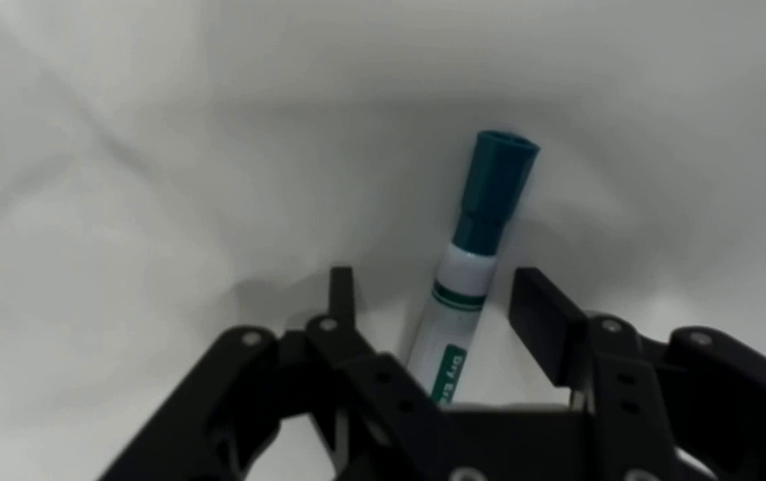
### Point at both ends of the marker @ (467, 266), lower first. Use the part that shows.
(421, 396) and (513, 134)

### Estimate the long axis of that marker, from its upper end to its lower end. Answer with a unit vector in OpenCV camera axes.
(-0.25, 0.91, 0.35)

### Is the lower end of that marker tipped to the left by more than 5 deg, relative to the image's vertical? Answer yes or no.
yes

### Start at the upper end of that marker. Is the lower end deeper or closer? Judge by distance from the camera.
deeper

